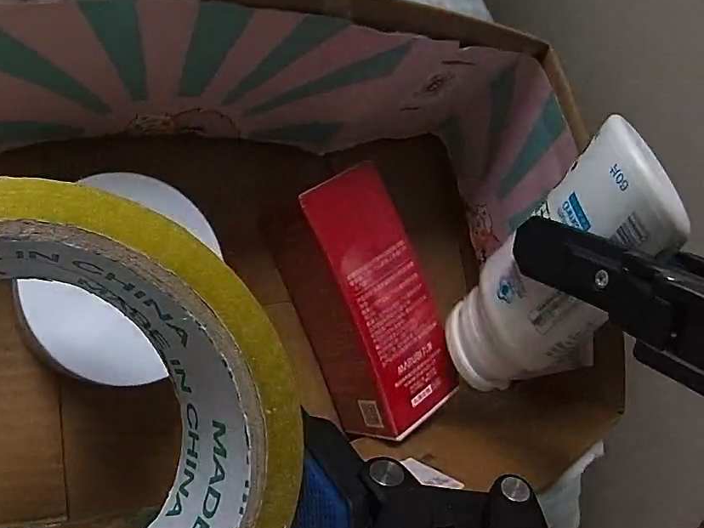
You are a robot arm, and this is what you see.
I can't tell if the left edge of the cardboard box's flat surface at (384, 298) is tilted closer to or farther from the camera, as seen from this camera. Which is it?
closer to the camera

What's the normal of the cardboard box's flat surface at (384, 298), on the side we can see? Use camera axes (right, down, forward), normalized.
[0.53, -0.18, -0.83]

